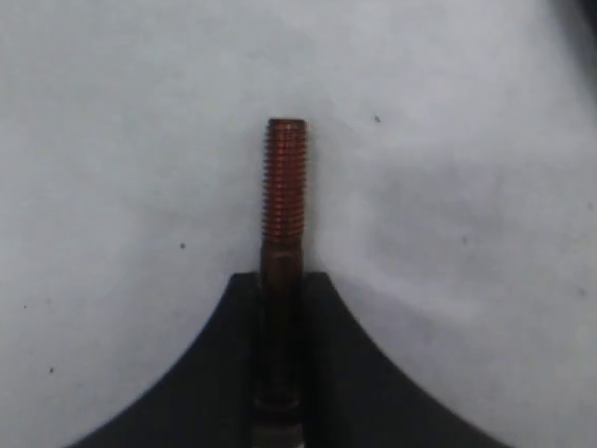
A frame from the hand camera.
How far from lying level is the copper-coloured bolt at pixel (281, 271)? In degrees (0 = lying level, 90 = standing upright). 15 degrees
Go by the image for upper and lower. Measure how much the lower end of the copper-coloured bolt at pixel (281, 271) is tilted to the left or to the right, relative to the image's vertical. 2 degrees left
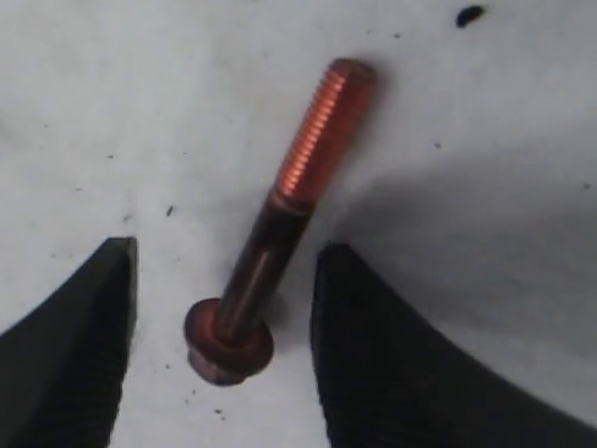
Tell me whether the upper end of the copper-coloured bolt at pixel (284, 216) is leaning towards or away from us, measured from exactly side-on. towards
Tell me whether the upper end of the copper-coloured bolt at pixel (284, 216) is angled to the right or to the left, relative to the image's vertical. right
